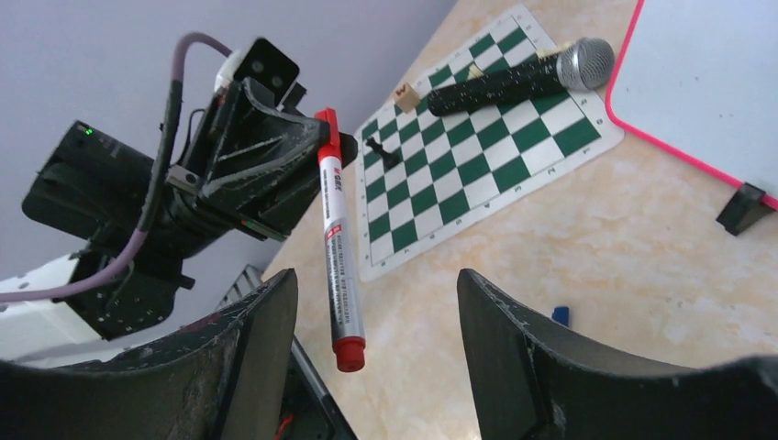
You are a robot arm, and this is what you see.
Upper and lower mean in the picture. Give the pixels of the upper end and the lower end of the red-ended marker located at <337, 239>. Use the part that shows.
<324, 108> and <350, 372>
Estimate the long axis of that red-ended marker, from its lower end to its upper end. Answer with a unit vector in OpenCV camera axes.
(-0.16, -0.71, 0.68)
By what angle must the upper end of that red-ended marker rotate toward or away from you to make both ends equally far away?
turn it 47 degrees toward me
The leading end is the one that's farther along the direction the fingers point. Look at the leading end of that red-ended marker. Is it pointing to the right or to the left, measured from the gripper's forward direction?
to the left
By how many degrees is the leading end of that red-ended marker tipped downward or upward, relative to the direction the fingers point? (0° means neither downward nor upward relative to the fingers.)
3 degrees downward
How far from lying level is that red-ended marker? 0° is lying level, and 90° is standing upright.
1 degree
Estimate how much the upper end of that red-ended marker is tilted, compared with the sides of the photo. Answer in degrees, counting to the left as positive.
6
